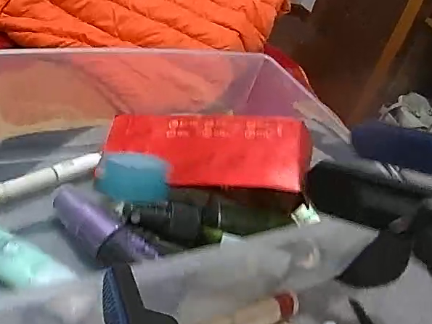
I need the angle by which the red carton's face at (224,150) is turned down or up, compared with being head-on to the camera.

Up by 41°

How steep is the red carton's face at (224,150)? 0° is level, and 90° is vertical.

32°

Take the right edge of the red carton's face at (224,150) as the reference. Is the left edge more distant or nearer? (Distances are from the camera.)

More distant

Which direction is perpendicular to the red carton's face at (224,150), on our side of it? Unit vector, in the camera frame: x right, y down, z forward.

[-0.14, -0.63, -0.77]

